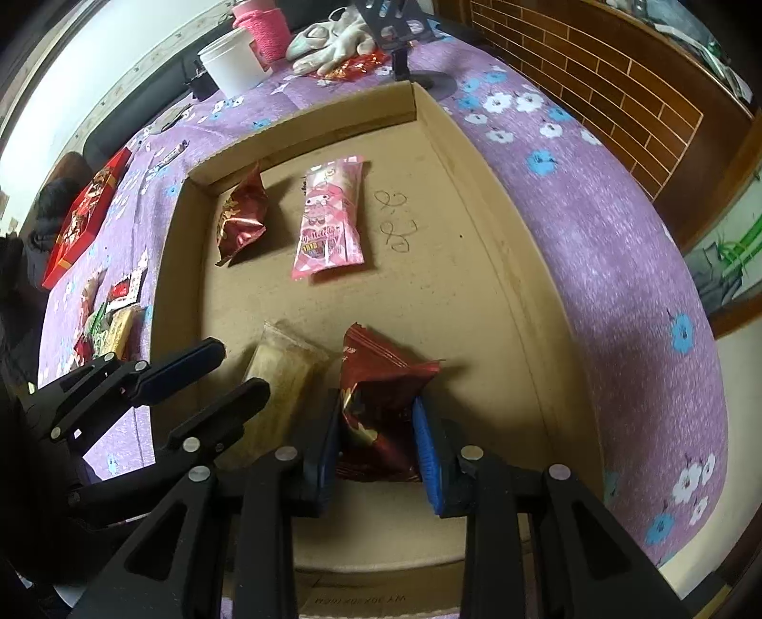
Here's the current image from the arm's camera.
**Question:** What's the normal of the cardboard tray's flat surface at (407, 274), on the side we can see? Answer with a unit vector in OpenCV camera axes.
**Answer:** [-0.20, -0.34, -0.92]

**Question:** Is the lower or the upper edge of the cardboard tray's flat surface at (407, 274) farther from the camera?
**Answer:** The upper edge.

